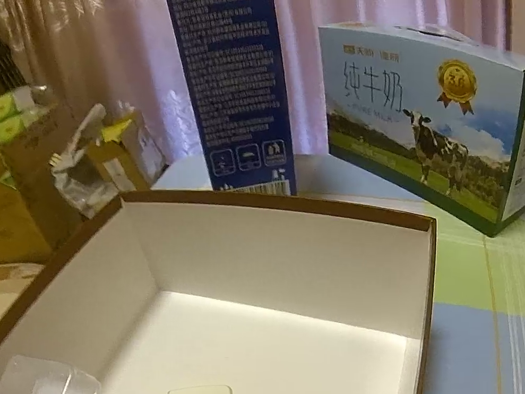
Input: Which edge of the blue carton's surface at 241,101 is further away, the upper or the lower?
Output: the lower edge
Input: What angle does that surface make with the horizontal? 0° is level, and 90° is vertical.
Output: 90 deg
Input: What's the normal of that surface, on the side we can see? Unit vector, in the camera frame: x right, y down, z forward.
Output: [0.16, 0.49, -0.86]
